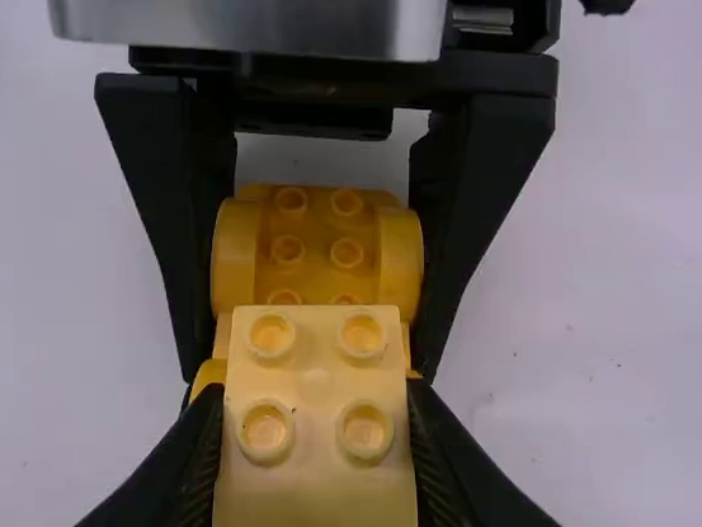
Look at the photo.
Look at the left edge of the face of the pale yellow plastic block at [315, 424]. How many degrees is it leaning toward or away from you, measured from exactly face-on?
toward by 1 degree

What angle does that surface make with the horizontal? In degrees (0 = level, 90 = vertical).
3 degrees

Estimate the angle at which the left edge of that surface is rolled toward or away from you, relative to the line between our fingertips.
toward by 3 degrees

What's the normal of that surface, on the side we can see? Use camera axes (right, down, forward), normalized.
(0.09, -0.42, -0.90)

